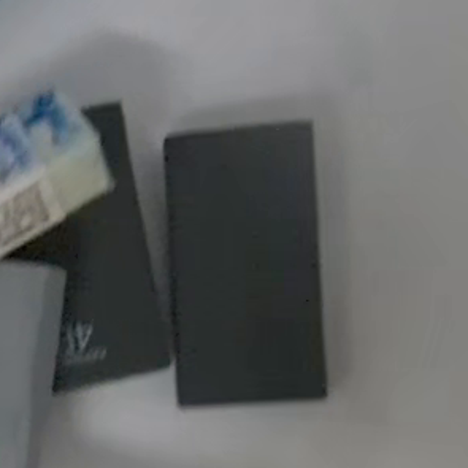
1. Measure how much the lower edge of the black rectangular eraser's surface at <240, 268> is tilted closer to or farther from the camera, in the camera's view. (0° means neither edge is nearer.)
5 degrees closer
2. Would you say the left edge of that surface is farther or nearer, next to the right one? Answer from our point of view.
nearer
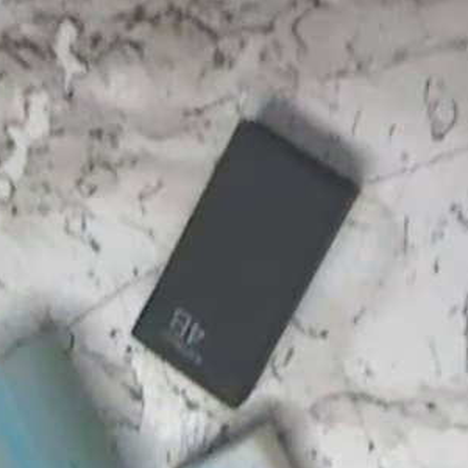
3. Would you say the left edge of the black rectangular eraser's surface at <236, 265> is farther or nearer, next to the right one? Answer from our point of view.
farther
